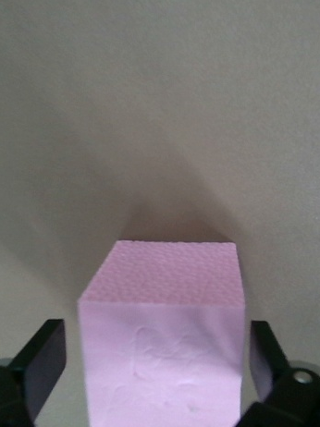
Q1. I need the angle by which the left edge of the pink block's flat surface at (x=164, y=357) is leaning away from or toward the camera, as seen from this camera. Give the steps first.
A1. Normal (right, down, forward): x=-0.12, y=0.26, z=-0.96
Result: 7 degrees away

